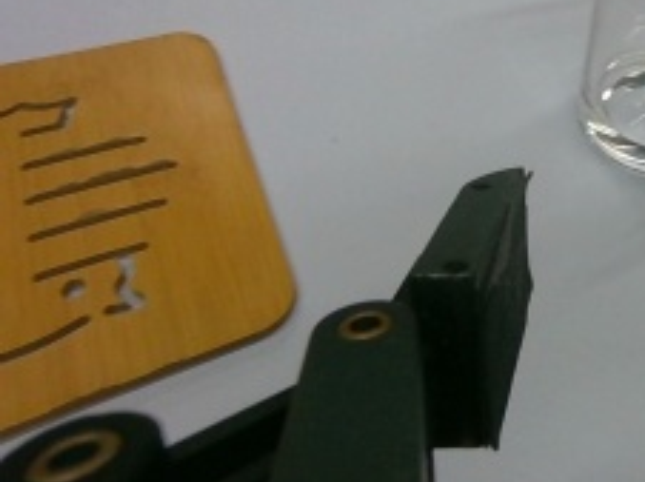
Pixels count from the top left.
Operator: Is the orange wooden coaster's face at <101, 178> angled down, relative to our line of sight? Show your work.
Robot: Normal (right, down, forward): [-0.17, -0.54, -0.82]
Result: No.
